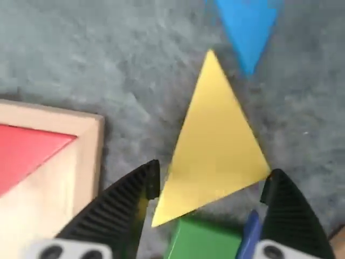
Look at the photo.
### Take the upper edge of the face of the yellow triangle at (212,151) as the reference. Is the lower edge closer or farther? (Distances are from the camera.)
Farther.

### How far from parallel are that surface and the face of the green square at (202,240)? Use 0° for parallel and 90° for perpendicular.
1 degree.

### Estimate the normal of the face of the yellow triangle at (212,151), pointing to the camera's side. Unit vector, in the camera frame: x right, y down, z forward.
(-0.06, 0.17, -0.98)

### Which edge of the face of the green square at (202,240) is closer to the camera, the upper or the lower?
Upper.

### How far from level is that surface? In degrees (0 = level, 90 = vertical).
1 degree.

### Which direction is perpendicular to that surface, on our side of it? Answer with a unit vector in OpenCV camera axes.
(-0.06, 0.17, -0.98)

